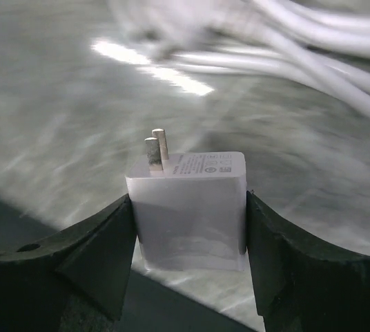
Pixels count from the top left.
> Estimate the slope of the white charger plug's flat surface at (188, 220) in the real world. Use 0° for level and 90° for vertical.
10 degrees
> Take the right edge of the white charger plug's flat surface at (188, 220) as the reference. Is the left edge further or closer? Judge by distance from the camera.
further
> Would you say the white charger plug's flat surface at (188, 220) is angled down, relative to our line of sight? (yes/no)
yes
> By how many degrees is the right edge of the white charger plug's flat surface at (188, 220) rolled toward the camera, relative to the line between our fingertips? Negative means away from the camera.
7
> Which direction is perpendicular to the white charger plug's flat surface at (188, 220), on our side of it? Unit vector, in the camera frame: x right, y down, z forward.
(-0.18, 0.38, -0.91)
